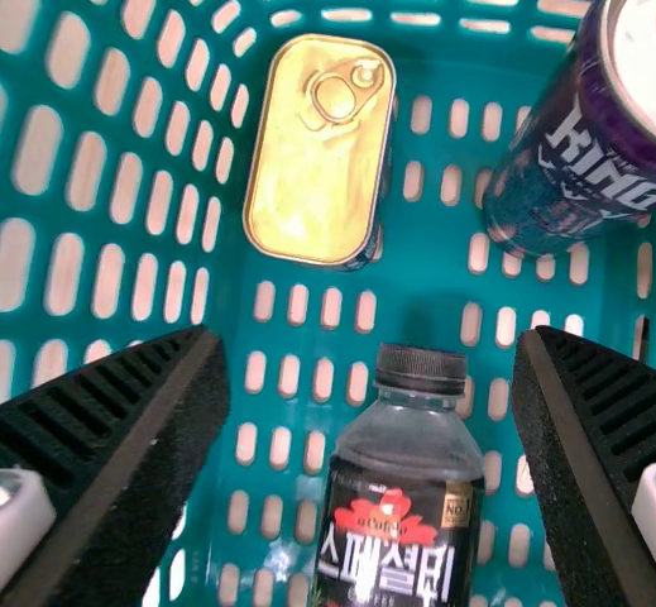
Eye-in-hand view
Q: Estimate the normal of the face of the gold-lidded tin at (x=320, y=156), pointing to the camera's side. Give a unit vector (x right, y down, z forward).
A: (-0.13, -0.06, -0.99)
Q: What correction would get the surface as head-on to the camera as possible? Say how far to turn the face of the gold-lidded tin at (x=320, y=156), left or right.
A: turn it right by 8 deg
